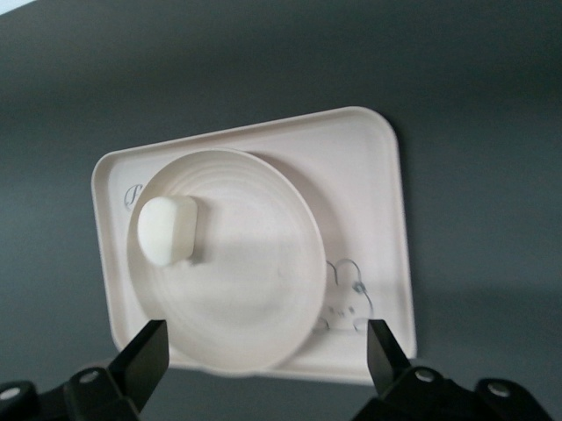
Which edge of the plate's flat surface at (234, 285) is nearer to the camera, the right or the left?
right
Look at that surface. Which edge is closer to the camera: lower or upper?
upper
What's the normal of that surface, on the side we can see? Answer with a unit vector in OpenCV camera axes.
[-0.33, 0.08, -0.94]
